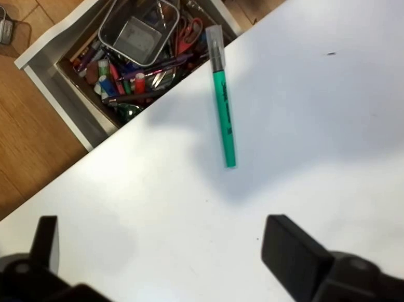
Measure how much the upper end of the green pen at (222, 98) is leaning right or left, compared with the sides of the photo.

left by 8 degrees

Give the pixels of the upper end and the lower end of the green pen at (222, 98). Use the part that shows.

(212, 25) and (231, 167)

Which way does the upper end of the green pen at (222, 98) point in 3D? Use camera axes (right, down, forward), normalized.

[-0.16, -0.98, -0.14]

